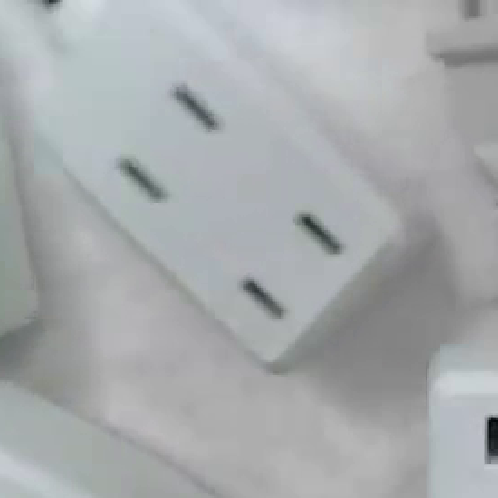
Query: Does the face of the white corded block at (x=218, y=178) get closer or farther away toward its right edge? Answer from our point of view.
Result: closer
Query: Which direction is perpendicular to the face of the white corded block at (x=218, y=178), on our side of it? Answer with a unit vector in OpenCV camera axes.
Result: x=-0.31, y=0.14, z=-0.94
